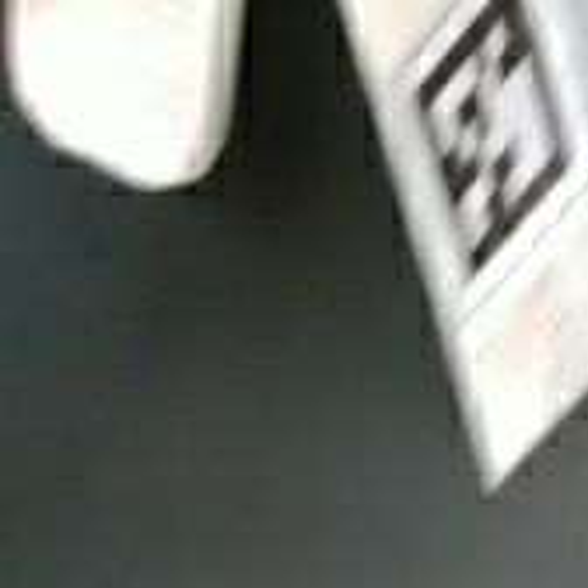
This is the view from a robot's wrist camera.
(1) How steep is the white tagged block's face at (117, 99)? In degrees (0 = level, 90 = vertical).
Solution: 3 degrees
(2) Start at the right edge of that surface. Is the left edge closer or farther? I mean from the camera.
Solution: Farther
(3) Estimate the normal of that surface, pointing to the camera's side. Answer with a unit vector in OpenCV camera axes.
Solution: (-0.20, 0.15, -0.97)
